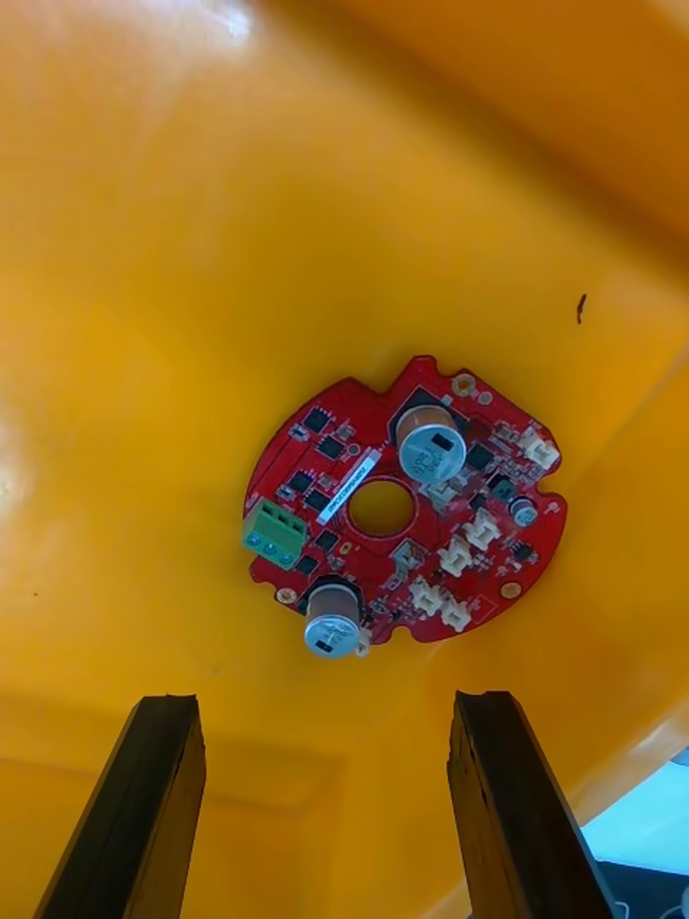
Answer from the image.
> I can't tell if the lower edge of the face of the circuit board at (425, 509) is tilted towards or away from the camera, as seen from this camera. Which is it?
away from the camera
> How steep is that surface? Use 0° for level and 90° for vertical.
9°
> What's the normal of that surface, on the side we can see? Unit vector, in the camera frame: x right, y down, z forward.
(-0.01, 0.46, -0.89)
